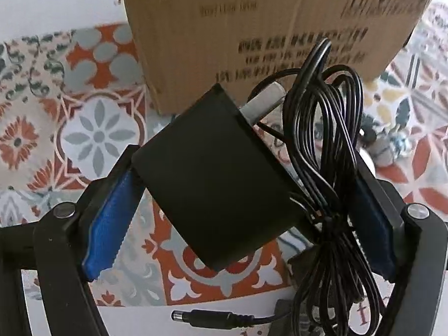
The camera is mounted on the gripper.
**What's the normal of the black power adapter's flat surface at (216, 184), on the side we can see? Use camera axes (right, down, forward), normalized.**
(-0.16, 0.03, -0.99)

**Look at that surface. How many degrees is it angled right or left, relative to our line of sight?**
11 deg left

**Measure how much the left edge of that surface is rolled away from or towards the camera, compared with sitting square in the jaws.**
7 deg away

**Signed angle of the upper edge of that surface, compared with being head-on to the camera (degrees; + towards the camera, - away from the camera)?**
5

